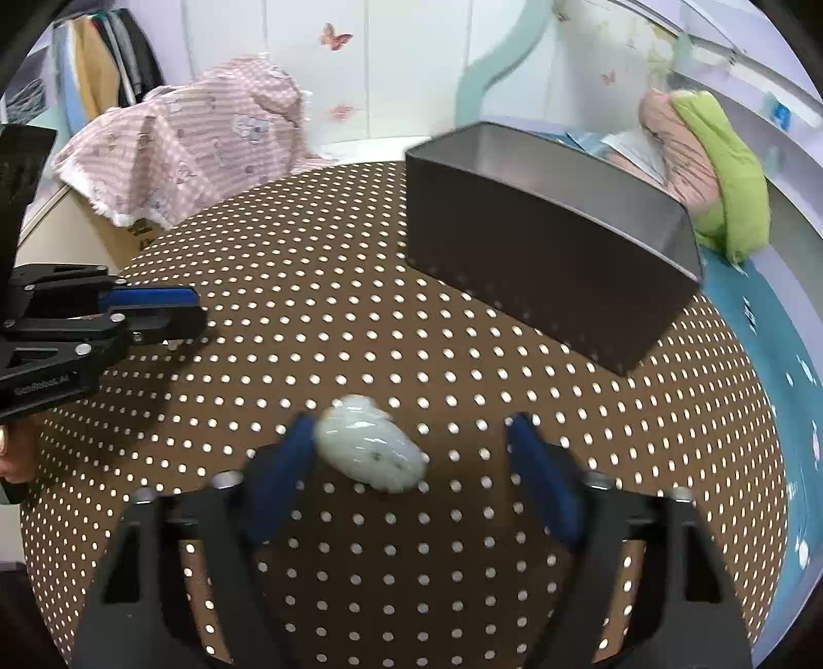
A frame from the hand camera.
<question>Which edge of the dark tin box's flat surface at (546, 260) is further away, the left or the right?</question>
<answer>the left edge</answer>
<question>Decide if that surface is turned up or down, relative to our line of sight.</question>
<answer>down</answer>
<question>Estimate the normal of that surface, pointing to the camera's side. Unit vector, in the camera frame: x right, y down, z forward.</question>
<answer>(-0.58, 0.65, -0.49)</answer>
